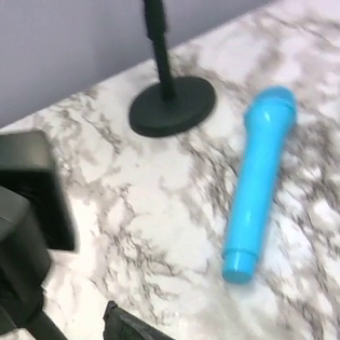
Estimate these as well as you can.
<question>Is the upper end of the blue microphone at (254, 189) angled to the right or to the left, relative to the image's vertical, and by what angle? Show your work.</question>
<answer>Ends: upper (277, 86); lower (234, 283)
Result: 12 deg to the right</answer>
